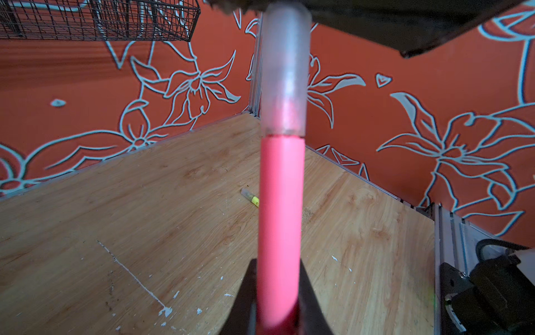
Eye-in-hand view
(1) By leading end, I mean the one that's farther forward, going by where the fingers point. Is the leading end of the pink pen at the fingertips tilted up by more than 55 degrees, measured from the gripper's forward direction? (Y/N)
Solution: Y
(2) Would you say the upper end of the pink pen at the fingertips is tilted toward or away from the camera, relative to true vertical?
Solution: Away.
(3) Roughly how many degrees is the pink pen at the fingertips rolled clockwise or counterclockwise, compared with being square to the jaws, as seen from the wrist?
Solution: 2 degrees clockwise.
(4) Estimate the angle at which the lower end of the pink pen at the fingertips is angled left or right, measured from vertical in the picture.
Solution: 2 degrees left.
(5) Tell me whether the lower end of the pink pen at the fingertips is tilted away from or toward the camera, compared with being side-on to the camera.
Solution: Away.
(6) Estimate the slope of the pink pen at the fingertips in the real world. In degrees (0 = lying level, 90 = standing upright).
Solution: 57 degrees.
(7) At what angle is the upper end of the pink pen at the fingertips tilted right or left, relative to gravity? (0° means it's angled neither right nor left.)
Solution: 17 degrees left.
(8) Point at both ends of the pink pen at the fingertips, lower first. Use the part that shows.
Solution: [278, 334] and [287, 2]
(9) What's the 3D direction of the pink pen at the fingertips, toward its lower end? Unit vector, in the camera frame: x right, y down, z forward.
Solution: [-0.02, 0.99, 0.14]
